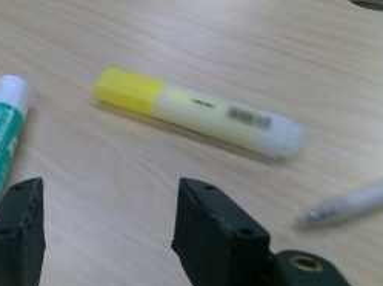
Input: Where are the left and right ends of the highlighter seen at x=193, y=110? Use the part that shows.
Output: x=98, y=78 and x=301, y=146
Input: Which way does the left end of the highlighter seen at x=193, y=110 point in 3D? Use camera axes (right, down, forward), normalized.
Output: (-0.92, -0.37, 0.13)
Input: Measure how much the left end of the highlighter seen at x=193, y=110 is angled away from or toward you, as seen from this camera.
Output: away by 10 degrees
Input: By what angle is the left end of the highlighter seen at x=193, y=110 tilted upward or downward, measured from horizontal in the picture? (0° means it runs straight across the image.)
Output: up by 18 degrees
